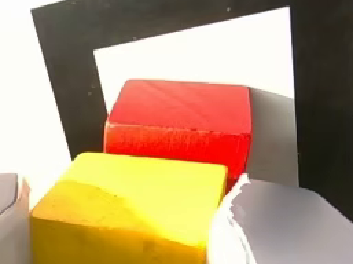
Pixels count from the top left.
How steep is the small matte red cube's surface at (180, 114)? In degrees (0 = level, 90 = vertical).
89°.
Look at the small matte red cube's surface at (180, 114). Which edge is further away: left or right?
The right edge.
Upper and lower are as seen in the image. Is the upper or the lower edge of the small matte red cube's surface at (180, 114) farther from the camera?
The upper edge.
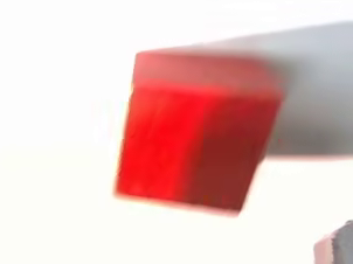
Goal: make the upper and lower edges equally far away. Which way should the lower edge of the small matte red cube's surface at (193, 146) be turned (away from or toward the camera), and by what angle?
Turn it 25° toward the camera.
